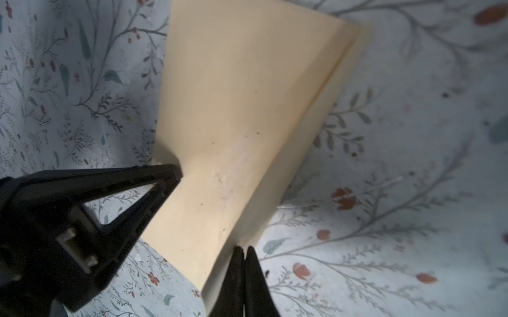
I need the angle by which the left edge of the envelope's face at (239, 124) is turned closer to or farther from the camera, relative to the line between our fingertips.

27° farther from the camera

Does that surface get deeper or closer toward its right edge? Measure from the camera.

closer

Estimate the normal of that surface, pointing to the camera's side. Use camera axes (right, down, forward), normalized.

(-0.41, 0.27, -0.87)

